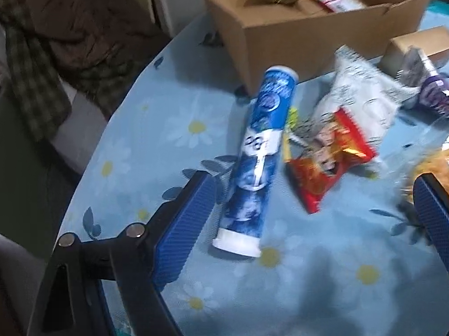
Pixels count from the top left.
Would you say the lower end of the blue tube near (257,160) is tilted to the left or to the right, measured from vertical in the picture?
to the left

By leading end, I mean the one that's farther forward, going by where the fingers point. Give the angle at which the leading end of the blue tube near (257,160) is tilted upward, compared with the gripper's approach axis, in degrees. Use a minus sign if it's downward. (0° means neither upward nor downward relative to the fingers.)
43

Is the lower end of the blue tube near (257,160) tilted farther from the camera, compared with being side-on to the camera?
no

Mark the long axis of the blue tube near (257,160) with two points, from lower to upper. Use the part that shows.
(236,255) and (282,65)

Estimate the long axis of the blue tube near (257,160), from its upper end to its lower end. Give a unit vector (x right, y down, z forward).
x=-0.28, y=0.94, z=-0.21

